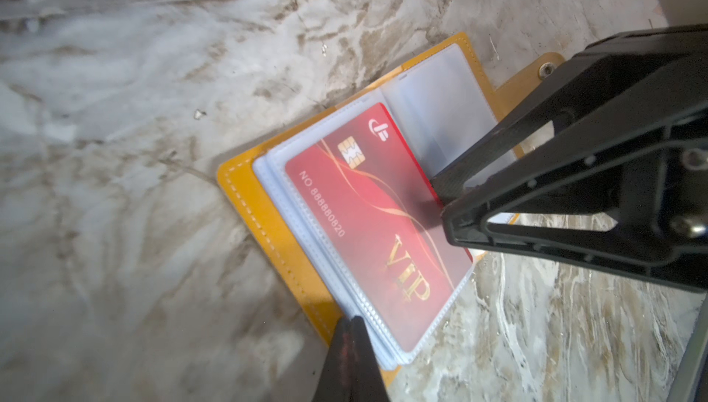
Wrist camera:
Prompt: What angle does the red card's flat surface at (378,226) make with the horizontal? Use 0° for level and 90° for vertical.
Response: 2°

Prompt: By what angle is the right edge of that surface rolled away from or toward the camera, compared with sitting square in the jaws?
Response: 25° away

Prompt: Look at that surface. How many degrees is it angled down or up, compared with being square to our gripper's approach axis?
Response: 36° up

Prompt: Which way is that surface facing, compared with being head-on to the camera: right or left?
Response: right

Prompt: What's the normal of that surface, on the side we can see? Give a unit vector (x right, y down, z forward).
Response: [0.45, -0.12, -0.88]

